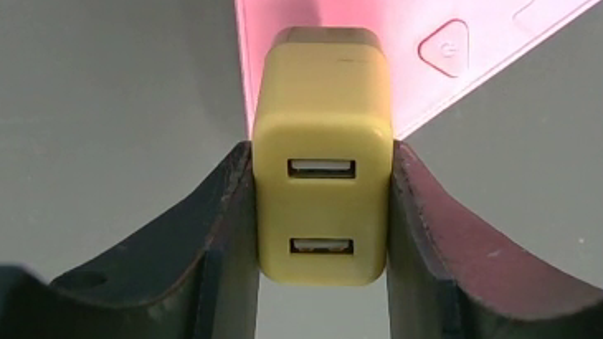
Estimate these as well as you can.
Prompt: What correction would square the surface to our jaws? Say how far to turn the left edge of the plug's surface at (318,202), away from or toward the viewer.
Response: turn it 2 deg away from the viewer

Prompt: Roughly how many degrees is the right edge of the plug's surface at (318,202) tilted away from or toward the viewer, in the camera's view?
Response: 1 deg away

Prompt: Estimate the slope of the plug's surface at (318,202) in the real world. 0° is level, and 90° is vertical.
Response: 11 deg

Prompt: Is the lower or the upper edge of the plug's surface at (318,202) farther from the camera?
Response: lower

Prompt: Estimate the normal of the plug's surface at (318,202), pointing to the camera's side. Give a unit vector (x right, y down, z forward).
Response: (0.00, 0.50, -0.87)

